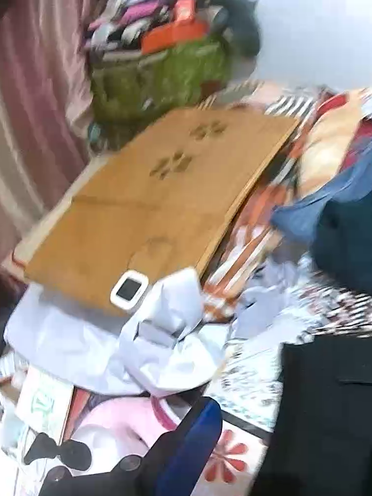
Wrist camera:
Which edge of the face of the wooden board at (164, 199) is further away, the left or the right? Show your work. Normal (right, down, forward): x=-0.24, y=-0.66, z=-0.71
Result: Left.
